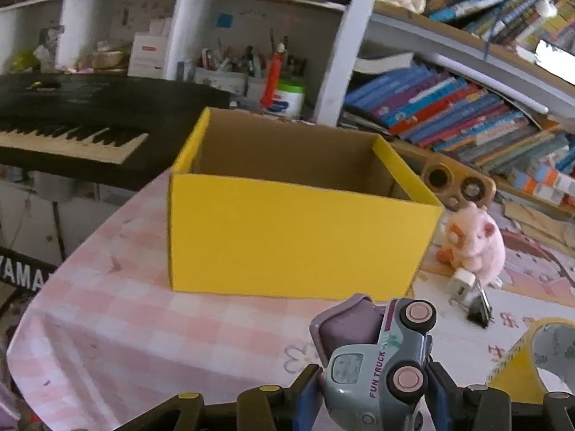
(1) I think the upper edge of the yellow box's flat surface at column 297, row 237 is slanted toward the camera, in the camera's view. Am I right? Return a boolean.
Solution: True
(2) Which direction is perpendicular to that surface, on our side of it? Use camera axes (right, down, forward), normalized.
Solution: x=0.08, y=0.51, z=-0.86
